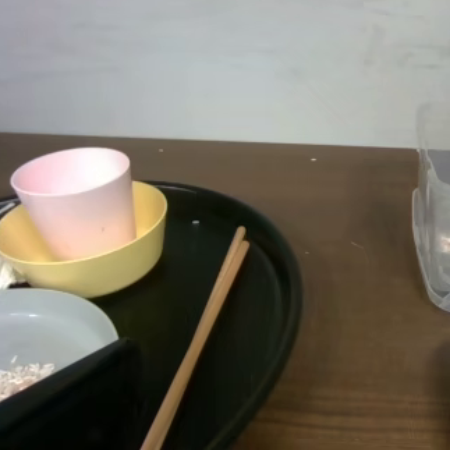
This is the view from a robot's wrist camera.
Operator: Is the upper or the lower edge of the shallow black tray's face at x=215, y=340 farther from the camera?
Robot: Upper.
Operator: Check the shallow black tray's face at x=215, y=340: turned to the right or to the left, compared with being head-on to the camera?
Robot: Left.
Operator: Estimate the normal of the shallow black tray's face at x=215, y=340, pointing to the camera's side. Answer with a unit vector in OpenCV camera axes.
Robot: x=-0.14, y=-0.84, z=-0.53
